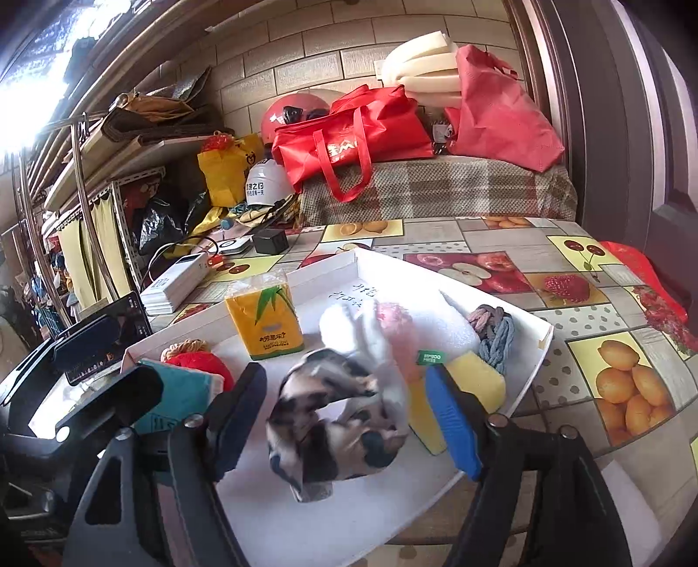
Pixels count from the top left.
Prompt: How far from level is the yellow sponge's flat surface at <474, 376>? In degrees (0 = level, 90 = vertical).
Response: 3 degrees.

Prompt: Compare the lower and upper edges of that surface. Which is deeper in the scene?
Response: Upper.

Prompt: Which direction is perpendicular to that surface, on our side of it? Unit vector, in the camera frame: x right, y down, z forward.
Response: (-0.09, -0.88, -0.47)

